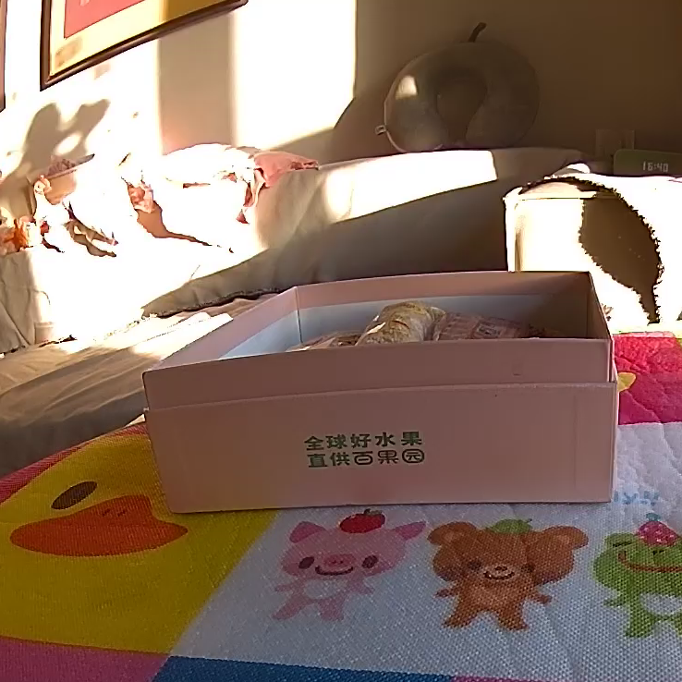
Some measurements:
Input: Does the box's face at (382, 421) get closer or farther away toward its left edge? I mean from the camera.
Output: farther away
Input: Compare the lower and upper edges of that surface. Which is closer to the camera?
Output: upper
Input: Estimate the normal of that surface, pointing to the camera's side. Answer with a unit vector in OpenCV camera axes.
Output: [-0.29, 0.20, -0.94]
